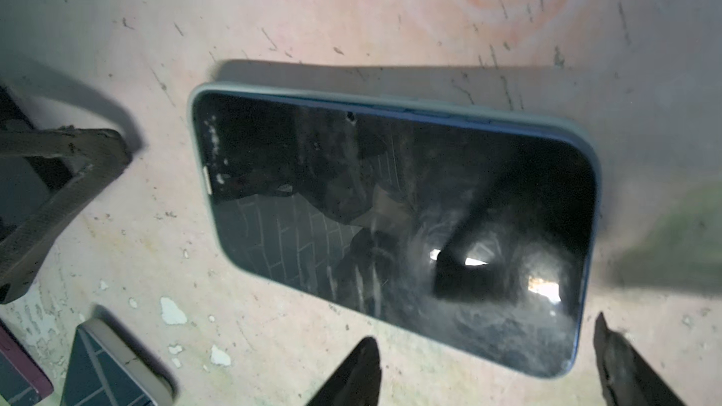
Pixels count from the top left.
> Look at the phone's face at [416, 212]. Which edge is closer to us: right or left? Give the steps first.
Normal (right, down, forward): x=-0.59, y=0.38, z=-0.71
Result: the right edge
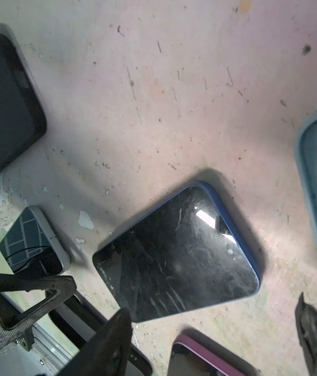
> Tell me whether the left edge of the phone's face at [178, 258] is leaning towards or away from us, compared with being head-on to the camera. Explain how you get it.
Normal (right, down, forward): x=-0.61, y=0.31, z=-0.73
Result: away from us
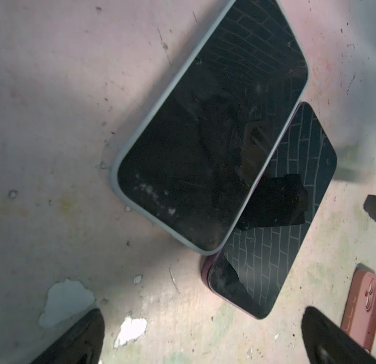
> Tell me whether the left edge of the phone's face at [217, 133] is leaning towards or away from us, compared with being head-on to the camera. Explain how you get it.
Normal (right, down, forward): x=0.47, y=0.02, z=-0.88
Result: towards us
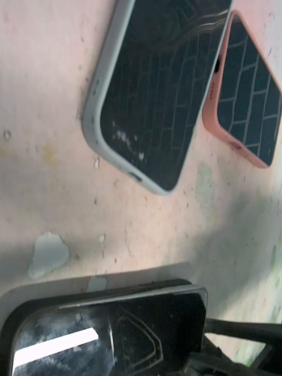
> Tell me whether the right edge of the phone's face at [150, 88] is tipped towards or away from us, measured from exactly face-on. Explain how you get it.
Normal (right, down, forward): x=0.77, y=0.08, z=-0.63
Result: away from us
